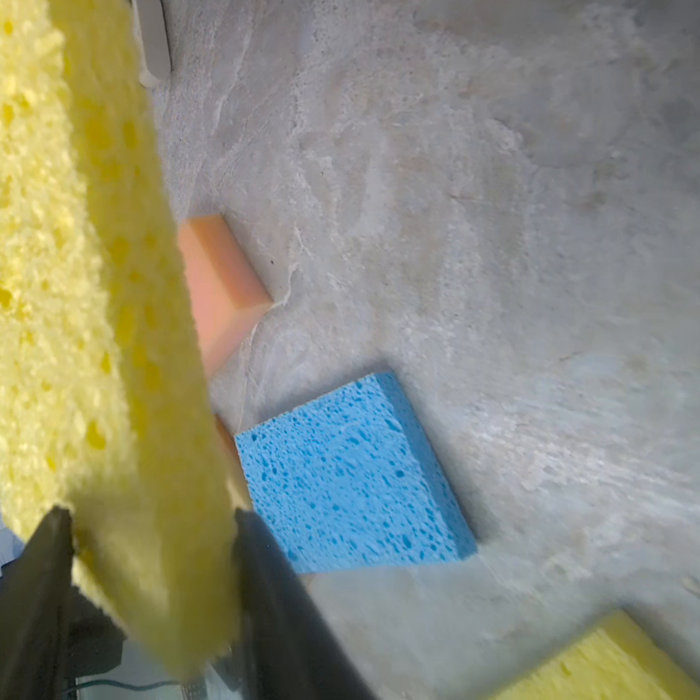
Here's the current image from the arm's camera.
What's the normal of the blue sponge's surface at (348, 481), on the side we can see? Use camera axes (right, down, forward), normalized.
[-0.62, 0.12, -0.78]

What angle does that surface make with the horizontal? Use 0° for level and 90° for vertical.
7 degrees

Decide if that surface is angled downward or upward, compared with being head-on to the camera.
downward

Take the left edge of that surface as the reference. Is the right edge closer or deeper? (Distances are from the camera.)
closer

